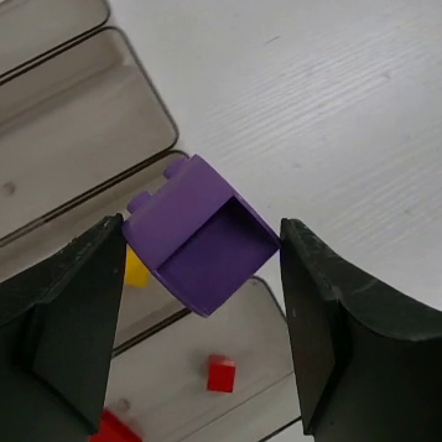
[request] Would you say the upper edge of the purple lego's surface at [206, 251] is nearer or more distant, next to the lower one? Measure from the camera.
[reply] Nearer
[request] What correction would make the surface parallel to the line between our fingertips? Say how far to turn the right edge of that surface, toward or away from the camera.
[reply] Turn it 5 degrees toward the camera
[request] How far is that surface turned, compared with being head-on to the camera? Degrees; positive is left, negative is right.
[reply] -3
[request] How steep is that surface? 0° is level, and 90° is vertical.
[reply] 12 degrees
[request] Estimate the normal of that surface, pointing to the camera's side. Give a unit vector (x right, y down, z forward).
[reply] [0.09, 0.18, -0.98]
